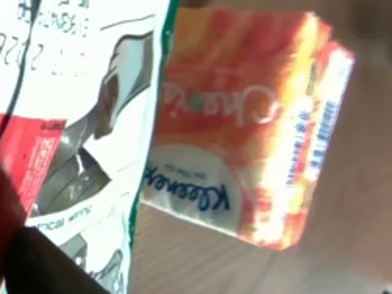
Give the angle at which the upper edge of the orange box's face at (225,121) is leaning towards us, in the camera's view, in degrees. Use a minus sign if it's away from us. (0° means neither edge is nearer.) -4
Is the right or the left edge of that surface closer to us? right
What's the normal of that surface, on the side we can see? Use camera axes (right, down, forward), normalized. [-0.38, -0.03, -0.92]
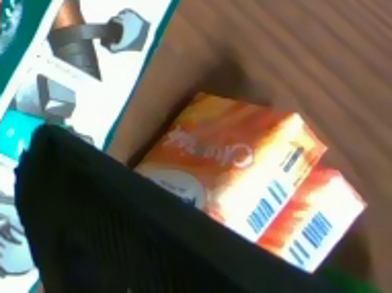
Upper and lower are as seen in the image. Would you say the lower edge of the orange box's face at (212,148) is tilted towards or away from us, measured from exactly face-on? towards
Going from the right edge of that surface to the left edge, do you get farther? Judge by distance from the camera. yes
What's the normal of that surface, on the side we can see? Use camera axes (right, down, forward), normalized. [-0.42, -0.63, -0.65]
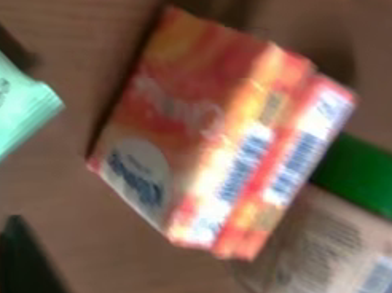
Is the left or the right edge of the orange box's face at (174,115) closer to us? right
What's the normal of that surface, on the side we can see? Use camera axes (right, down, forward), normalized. [-0.55, -0.19, -0.81]
